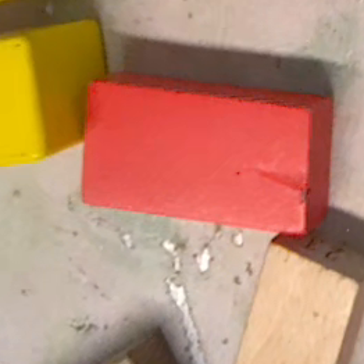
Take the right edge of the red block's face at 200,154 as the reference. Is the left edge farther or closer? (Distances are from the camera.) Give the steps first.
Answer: Normal (right, down, forward): x=-0.47, y=0.26, z=-0.84
Result: farther
